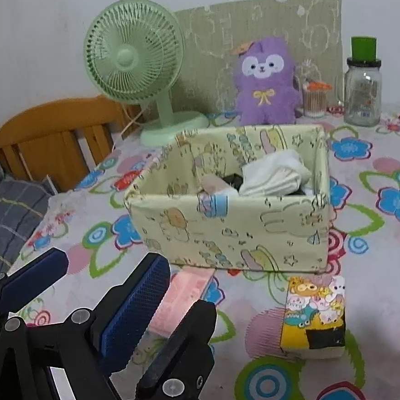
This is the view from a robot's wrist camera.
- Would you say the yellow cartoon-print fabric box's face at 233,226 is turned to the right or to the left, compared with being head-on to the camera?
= left
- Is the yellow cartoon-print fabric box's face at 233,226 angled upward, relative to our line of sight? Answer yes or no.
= no
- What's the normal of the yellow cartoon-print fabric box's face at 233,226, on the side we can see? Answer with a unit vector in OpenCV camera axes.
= [-0.30, 0.61, -0.73]
